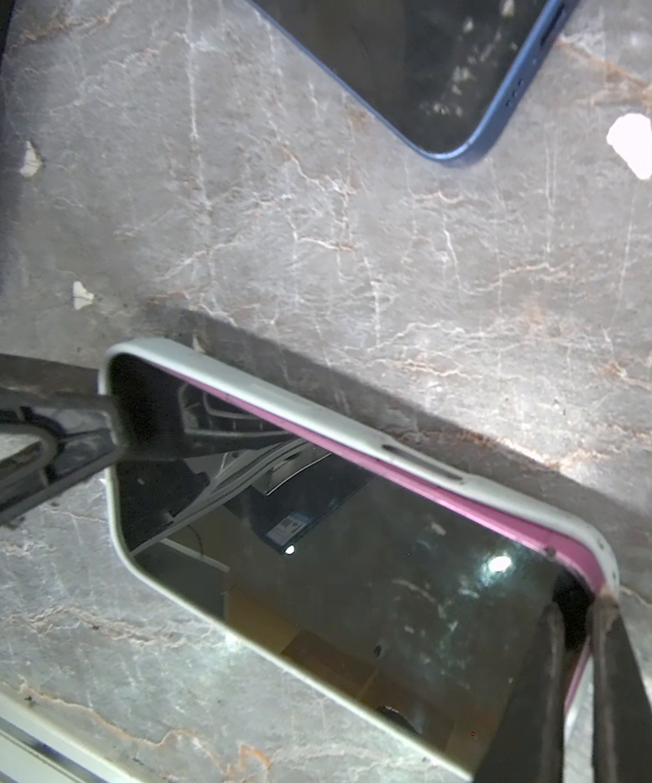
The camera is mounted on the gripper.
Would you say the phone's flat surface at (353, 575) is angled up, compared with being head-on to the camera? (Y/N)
N
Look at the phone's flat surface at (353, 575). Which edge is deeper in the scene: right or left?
the left edge
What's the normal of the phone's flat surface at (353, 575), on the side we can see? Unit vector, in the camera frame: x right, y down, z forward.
(-0.68, 0.19, -0.71)
